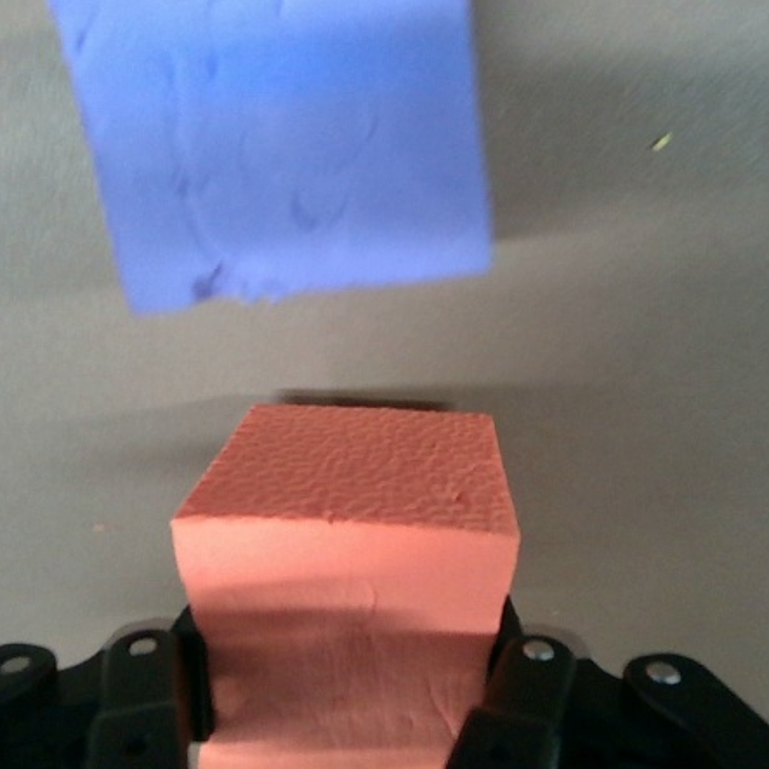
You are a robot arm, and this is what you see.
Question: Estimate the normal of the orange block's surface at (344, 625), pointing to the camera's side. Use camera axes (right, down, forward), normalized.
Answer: x=-0.02, y=0.37, z=-0.93

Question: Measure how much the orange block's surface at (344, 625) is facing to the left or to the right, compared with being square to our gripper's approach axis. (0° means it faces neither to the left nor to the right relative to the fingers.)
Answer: 0°

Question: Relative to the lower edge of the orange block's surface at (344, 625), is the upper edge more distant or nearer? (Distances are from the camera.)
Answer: nearer

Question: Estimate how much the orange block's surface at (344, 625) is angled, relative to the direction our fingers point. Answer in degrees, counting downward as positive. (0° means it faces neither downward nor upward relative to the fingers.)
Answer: 15

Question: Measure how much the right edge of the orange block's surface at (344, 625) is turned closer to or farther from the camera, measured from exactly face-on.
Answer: 5° closer

